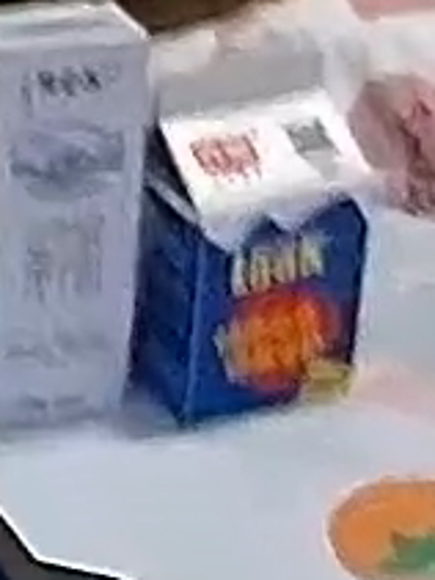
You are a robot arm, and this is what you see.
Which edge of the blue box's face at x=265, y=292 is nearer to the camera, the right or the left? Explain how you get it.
Normal (right, down, forward): x=0.51, y=0.36, z=-0.78
Result: the left edge
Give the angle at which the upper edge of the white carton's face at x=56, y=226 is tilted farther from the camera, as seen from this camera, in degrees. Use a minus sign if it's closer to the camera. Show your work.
Normal (right, down, forward): x=0.38, y=0.39, z=-0.84
Result: -22
